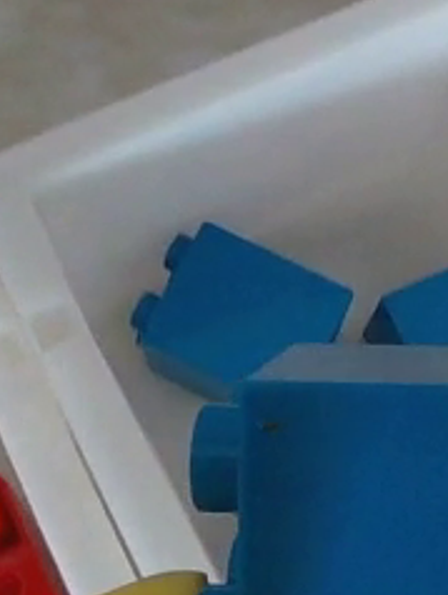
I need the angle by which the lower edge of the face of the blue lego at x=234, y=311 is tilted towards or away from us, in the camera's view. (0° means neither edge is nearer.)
16° towards us
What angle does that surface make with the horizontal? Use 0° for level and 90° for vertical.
1°
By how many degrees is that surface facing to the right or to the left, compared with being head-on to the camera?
1° to the left
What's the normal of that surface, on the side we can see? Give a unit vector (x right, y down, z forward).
(-0.03, -0.29, -0.96)
